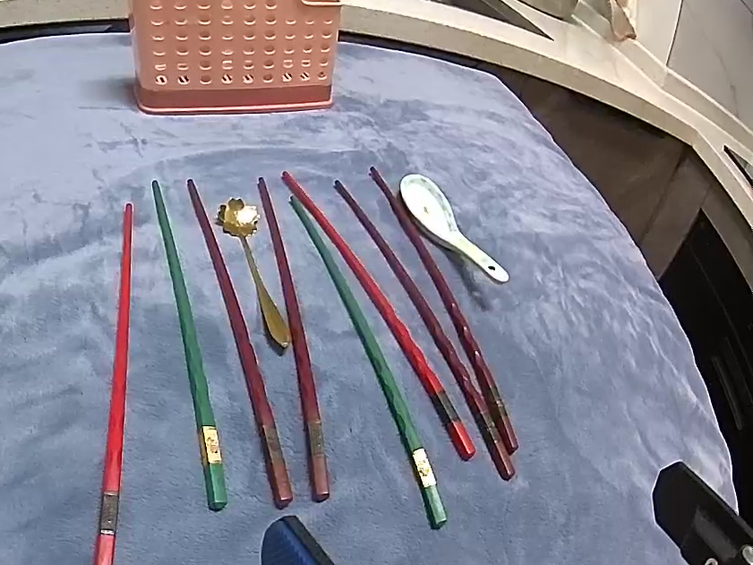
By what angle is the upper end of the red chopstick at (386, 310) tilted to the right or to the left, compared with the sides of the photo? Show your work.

Ends: upper (283, 172); lower (470, 458)
Result: left by 33°

